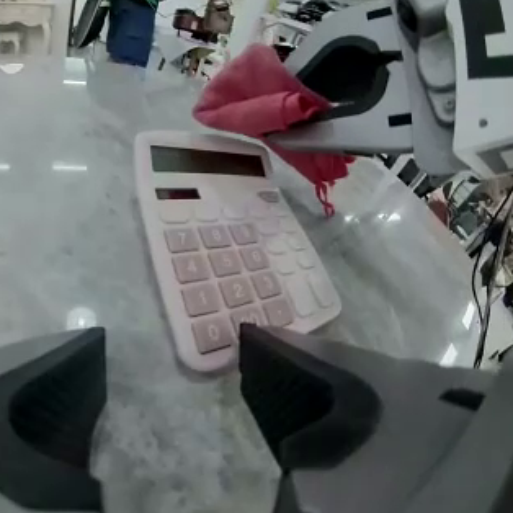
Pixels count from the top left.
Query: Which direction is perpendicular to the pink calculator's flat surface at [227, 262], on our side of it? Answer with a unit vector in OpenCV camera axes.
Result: (0.53, -0.47, -0.71)
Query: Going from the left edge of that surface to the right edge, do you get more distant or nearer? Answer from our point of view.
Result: more distant
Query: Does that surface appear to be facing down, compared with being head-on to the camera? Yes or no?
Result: no
